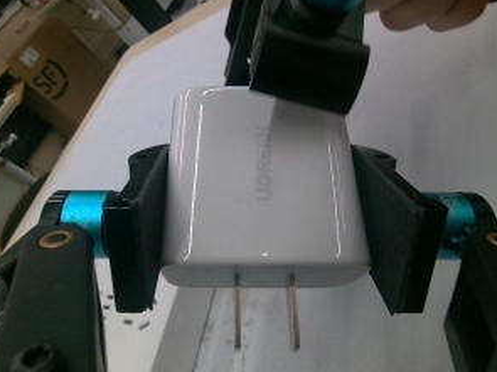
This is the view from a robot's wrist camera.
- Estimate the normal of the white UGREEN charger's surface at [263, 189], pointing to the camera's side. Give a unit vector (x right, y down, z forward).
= [0.03, -0.42, -0.91]
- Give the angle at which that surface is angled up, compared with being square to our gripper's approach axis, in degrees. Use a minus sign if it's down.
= 45
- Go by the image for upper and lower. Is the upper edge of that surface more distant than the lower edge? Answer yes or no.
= Yes
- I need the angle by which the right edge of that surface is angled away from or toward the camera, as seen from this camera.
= 4° away
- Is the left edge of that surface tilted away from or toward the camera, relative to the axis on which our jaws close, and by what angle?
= 2° away
